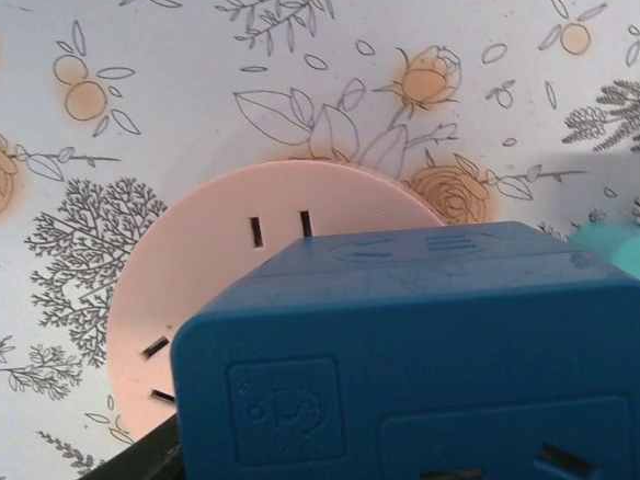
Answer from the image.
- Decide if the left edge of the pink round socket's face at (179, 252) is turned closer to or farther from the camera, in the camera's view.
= Farther
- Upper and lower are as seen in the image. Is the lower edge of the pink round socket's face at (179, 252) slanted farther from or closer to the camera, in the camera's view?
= Farther
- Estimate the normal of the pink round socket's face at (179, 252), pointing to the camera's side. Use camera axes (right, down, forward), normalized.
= (-0.25, 0.13, -0.96)
